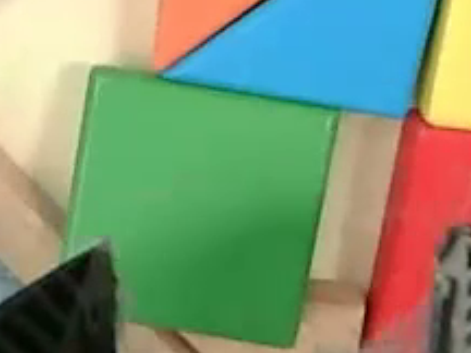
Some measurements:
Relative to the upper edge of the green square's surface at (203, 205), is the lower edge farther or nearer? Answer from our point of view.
Farther.
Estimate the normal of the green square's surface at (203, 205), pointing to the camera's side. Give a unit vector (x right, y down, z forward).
[0.02, 0.38, -0.92]
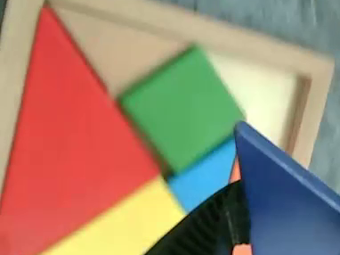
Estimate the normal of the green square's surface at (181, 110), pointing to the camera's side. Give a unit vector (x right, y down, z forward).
[0.12, 0.15, -0.98]
